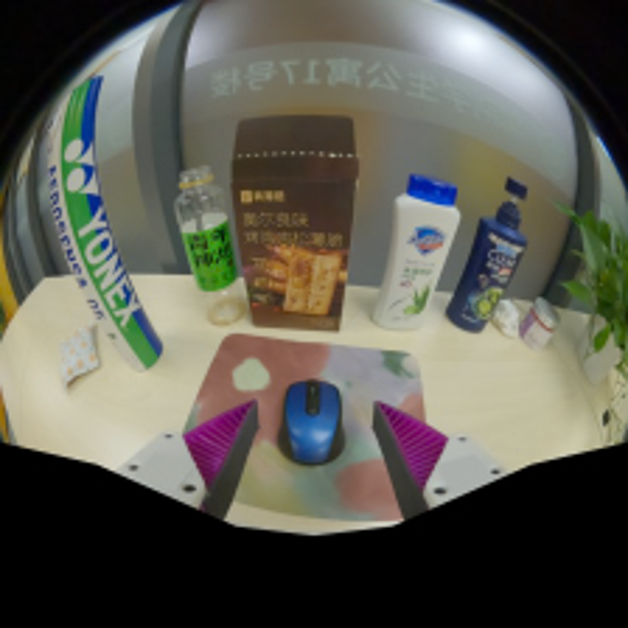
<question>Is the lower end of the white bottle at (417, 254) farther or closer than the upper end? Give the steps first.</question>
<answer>Ends: lower (393, 330); upper (434, 178)
Axis, upper to lower (right, down, forward): [-0.04, 0.75, 0.66]
Result: Farther</answer>
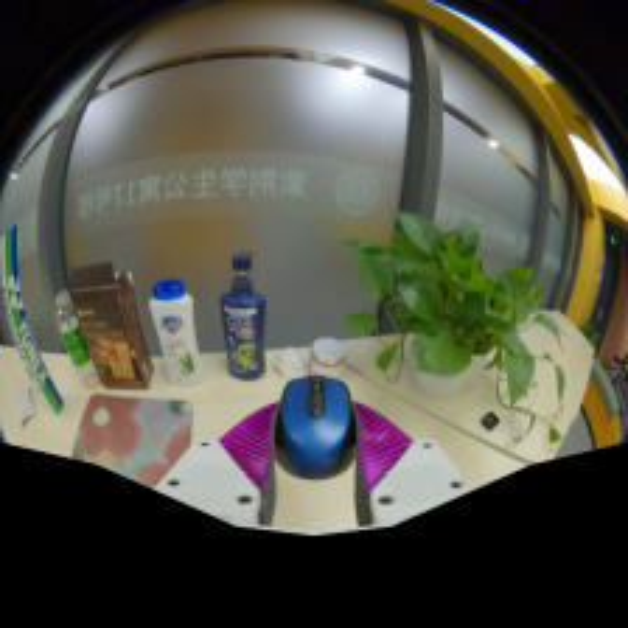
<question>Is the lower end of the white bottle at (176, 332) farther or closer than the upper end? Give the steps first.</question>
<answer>Ends: lower (189, 383); upper (167, 280)
Axis, upper to lower (right, down, forward): [-0.07, 0.90, 0.43]
Result: Farther</answer>
